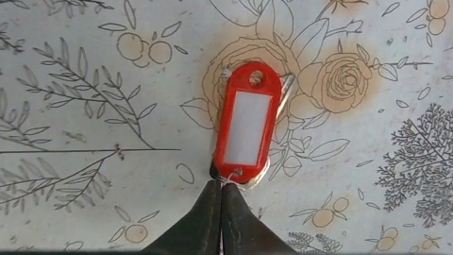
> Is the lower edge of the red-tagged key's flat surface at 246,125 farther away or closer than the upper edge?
Farther away.
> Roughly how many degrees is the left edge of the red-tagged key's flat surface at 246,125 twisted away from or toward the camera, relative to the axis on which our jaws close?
13 deg toward.
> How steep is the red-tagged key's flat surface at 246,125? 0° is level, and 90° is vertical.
3 deg.
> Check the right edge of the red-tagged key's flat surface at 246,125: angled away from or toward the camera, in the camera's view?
Away.
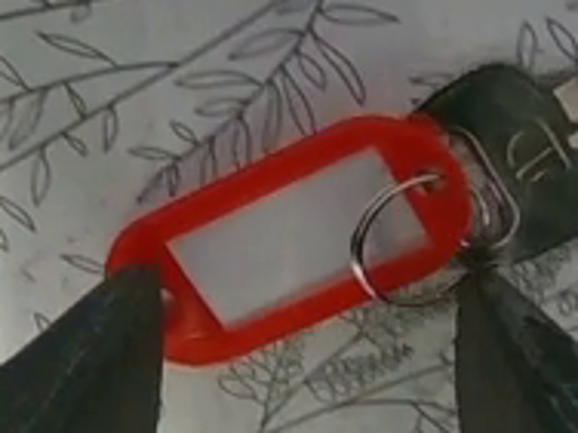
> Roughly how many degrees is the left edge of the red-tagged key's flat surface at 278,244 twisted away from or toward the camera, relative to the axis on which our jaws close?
5 deg away.
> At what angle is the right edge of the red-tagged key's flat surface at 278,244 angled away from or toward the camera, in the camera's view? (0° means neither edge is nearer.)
8 deg toward.
